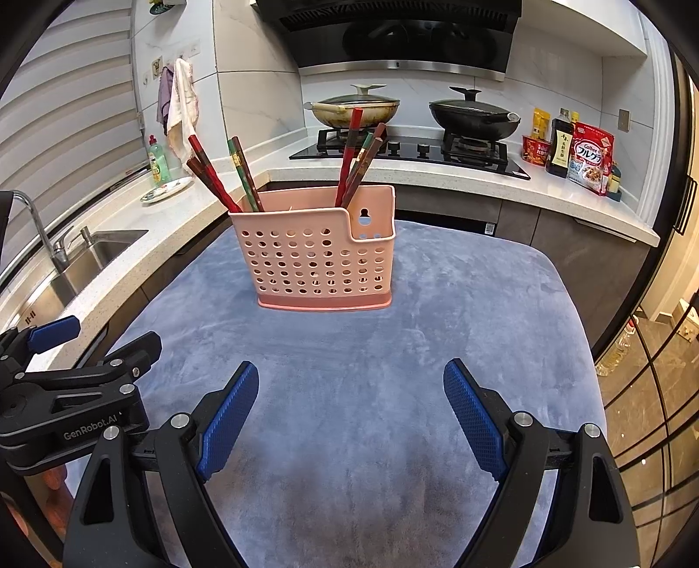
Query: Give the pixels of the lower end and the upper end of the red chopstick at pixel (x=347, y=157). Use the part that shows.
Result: (x=337, y=207) and (x=358, y=107)
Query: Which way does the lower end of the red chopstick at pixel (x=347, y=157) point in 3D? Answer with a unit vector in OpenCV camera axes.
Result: x=-0.18, y=0.64, z=0.75
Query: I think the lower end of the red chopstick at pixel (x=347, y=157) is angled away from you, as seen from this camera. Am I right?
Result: Yep.
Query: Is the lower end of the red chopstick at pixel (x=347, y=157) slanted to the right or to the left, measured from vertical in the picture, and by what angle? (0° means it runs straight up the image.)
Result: Left by 12 degrees.
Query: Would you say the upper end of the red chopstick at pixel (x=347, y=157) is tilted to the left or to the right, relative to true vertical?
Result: Right.
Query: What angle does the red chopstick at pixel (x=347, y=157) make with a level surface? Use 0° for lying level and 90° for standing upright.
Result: 74 degrees.
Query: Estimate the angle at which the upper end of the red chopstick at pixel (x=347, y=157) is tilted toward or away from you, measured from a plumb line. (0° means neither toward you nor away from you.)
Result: Toward by 9 degrees.
